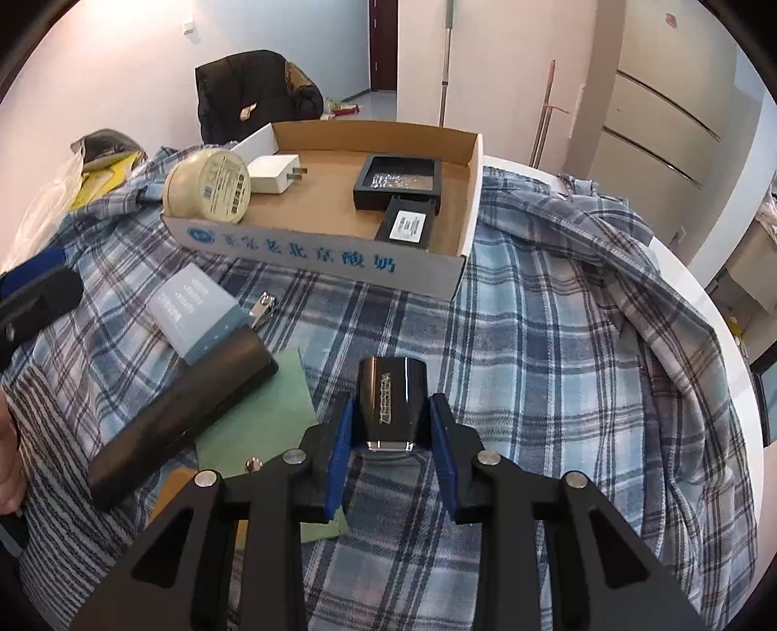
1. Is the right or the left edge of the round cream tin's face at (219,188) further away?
Right
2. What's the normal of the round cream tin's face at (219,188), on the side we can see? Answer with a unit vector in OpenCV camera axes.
(0.97, 0.09, -0.23)
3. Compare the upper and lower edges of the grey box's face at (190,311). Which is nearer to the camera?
Lower
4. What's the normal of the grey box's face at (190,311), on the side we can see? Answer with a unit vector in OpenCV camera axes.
(0.06, -0.56, -0.83)
